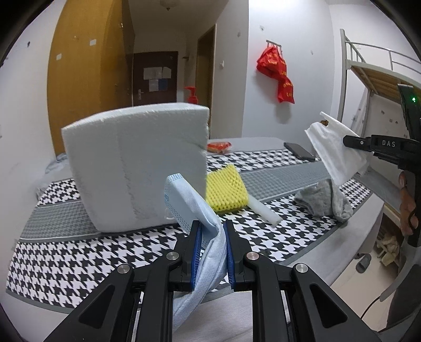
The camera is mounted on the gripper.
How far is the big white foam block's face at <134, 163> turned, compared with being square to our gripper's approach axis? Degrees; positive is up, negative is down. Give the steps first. Normal (right, down, forward): (0.36, 0.43, -0.83)
Fingers: (0.00, -0.19, 0.98)
Result: -17
